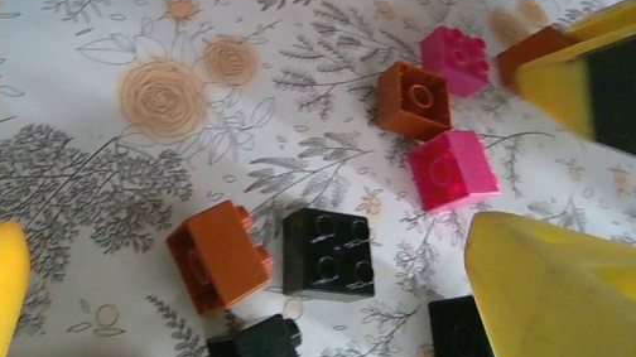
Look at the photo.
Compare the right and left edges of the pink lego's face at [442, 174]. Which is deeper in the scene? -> Left.
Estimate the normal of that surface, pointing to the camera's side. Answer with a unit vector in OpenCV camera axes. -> [-0.86, 0.02, -0.51]
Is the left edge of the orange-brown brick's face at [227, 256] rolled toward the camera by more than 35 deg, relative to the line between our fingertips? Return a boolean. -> False
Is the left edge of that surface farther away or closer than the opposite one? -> Closer.
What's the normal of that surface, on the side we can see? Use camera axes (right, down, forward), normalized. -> [0.45, -0.32, -0.84]
